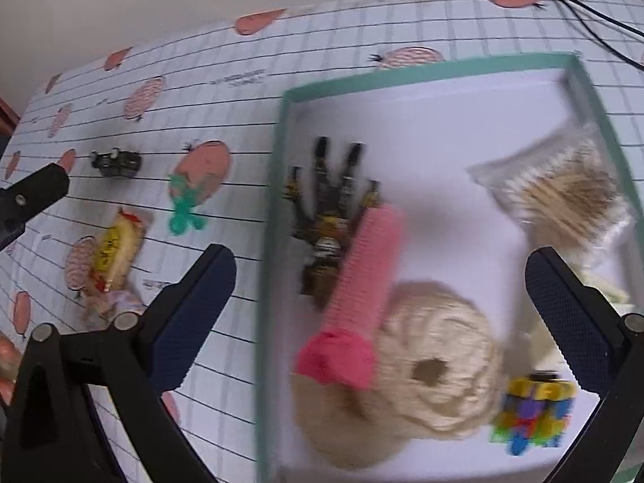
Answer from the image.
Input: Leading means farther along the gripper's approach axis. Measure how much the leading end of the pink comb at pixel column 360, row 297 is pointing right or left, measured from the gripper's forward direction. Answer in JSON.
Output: {"direction": "right", "degrees": 16}
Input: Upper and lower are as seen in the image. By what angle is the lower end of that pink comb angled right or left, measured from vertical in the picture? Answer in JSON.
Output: {"direction": "left", "degrees": 18}
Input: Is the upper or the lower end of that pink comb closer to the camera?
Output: Lower
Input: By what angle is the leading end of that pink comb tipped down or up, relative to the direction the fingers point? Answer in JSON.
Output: {"direction": "up", "degrees": 25}
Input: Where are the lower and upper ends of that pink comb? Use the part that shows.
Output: column 330, row 386 and column 389, row 205
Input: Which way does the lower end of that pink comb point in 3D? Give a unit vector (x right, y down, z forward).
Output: x=-0.35, y=0.80, z=-0.50
